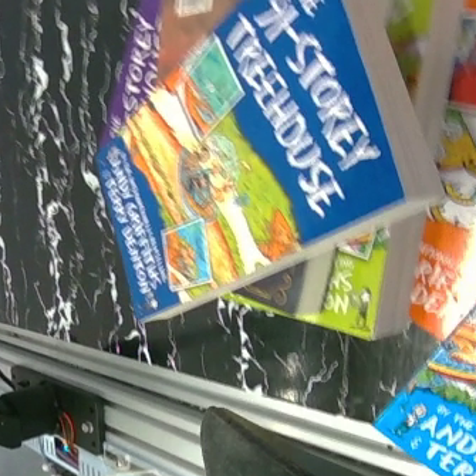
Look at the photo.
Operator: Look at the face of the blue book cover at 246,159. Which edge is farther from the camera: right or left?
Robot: left
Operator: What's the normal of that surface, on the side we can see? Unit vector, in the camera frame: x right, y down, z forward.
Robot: [-0.70, 0.03, -0.72]
